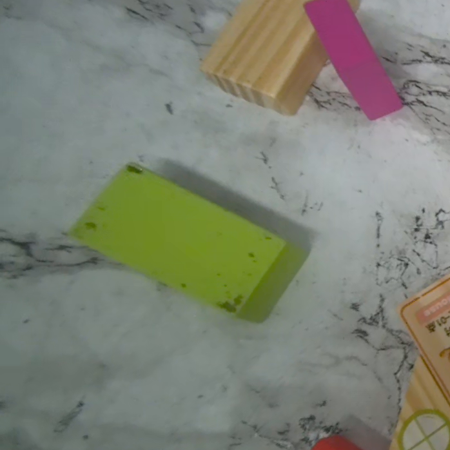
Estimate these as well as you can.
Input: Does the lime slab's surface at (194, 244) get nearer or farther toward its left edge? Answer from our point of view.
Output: farther
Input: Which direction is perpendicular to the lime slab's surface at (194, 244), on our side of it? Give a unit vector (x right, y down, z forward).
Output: [-0.53, -0.31, -0.79]
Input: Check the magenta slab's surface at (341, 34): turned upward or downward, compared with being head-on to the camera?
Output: upward
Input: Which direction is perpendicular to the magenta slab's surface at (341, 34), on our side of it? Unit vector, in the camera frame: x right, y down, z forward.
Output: [-0.54, -0.30, -0.78]
